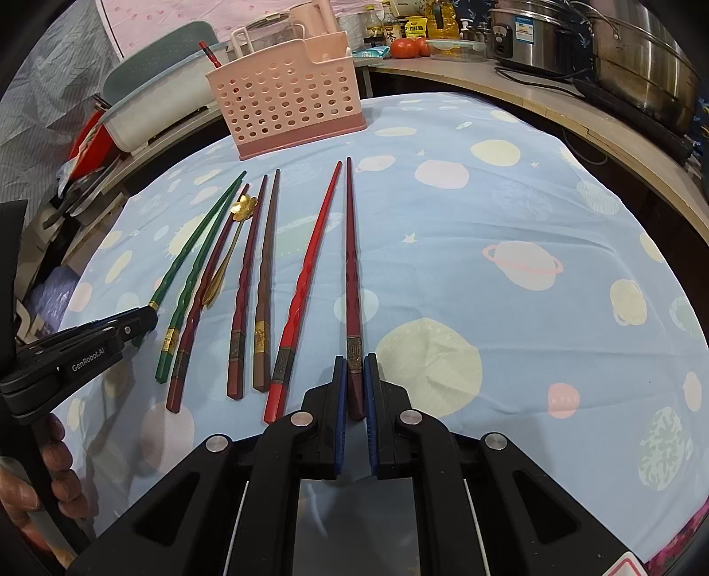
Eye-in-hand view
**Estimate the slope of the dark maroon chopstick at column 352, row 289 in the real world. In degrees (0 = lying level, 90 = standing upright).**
1 deg

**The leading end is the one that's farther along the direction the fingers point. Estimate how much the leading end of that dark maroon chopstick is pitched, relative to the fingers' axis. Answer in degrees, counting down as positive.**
-37

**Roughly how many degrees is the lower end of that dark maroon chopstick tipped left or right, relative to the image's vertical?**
right by 2 deg

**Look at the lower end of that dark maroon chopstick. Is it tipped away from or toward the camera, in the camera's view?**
toward the camera

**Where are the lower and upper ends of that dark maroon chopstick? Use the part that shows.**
column 357, row 420 and column 349, row 157

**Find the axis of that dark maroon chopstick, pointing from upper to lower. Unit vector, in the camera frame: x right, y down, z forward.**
(0.03, 0.77, -0.64)

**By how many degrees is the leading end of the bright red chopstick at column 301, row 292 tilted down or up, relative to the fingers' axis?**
up by 39 deg

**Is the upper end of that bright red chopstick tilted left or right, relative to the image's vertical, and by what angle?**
right by 15 deg

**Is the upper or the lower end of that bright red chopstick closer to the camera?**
the lower end

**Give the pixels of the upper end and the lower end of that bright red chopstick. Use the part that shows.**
column 340, row 161 and column 272, row 425

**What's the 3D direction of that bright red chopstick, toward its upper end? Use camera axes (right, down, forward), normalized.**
(0.10, -0.78, 0.62)

